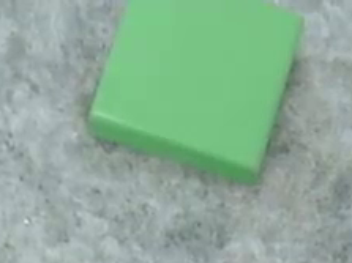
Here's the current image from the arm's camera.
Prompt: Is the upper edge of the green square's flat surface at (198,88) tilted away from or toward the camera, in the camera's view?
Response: away

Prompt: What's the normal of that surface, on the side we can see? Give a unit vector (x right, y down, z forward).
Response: x=0.11, y=-0.36, z=-0.93

